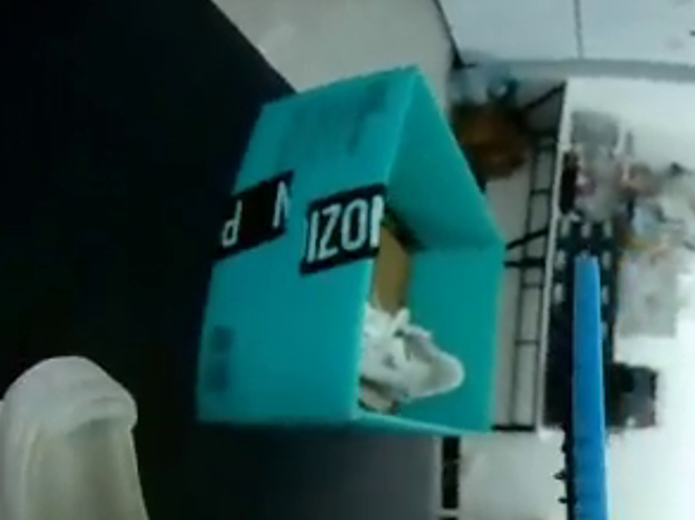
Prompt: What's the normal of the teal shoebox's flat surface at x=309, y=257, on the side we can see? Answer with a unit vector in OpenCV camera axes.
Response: [-0.49, -0.34, -0.80]

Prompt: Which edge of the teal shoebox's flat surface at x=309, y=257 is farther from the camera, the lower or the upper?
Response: upper

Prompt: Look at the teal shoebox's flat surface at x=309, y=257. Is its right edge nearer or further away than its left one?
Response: nearer

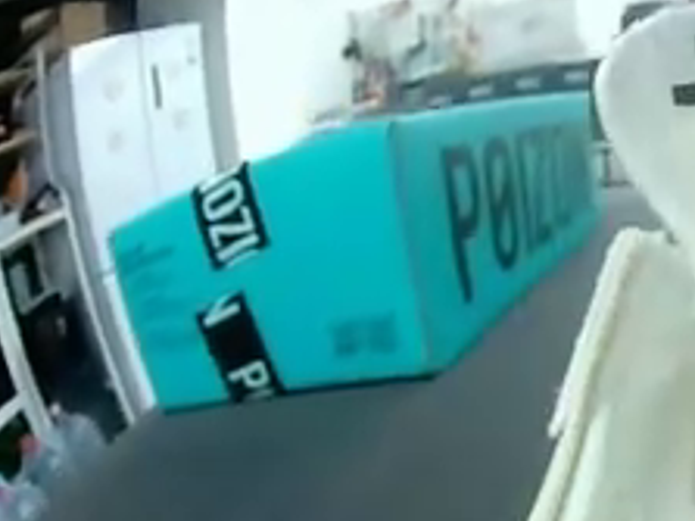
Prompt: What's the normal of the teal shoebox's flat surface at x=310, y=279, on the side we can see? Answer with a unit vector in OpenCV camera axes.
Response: [-0.53, 0.29, -0.80]

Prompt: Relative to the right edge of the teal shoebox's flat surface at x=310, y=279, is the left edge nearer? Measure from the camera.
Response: nope

